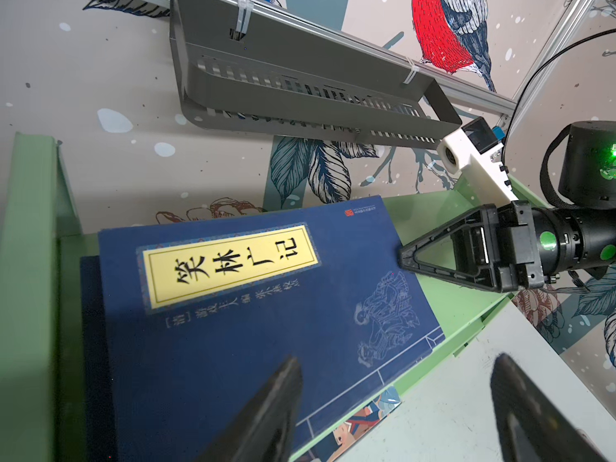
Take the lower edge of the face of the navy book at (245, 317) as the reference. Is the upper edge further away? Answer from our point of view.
yes

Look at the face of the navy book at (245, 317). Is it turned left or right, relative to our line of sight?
right

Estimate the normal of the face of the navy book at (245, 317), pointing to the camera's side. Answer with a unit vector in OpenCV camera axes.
[0.31, -0.49, -0.81]

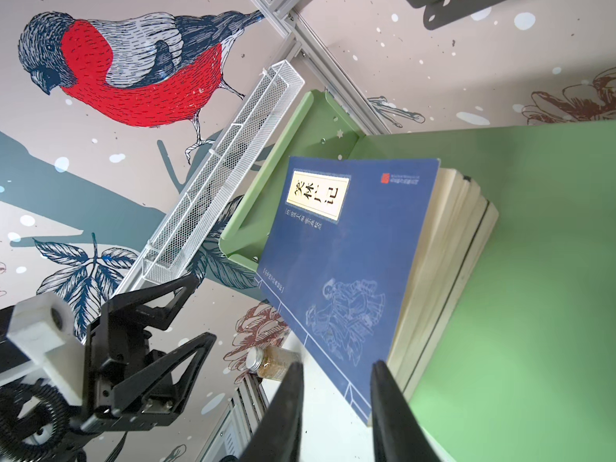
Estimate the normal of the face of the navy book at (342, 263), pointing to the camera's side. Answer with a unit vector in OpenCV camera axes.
[-0.84, -0.21, -0.50]

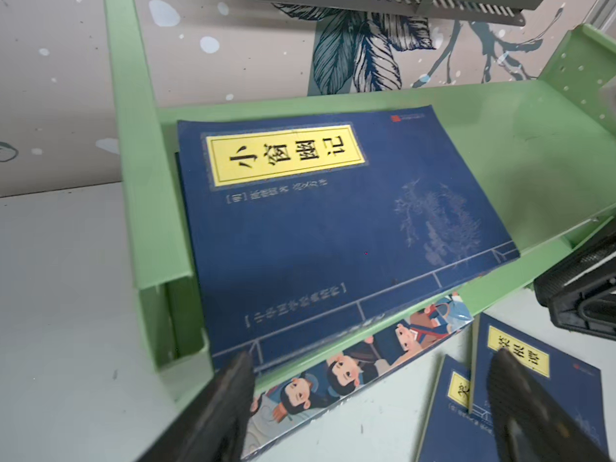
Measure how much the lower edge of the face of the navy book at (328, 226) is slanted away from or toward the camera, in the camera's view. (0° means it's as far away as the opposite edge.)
toward the camera by 29 degrees

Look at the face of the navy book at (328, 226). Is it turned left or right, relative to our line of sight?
right

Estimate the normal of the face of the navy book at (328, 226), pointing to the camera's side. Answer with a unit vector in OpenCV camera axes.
[0.17, -0.46, -0.87]

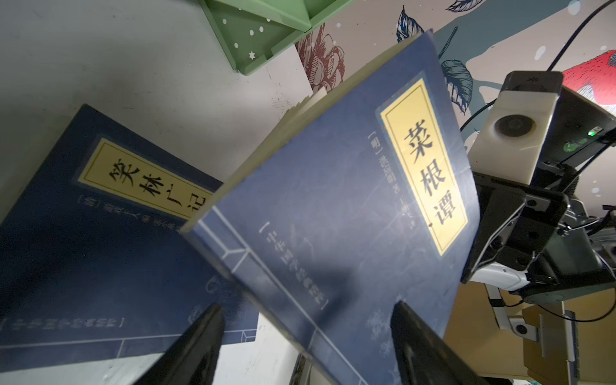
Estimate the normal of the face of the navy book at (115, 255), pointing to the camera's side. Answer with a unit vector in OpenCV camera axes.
[0.85, -0.21, -0.49]

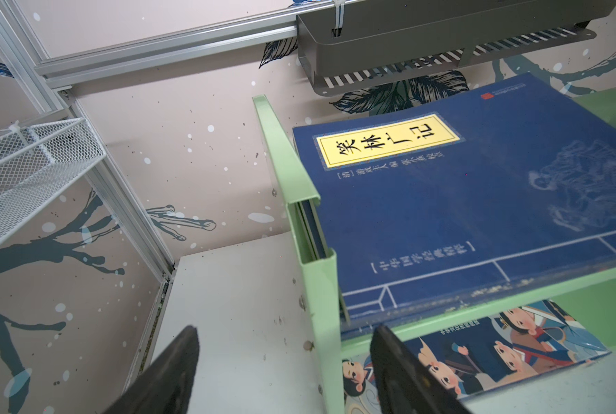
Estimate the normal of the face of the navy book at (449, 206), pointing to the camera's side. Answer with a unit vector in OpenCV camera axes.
[-0.04, -0.62, -0.79]

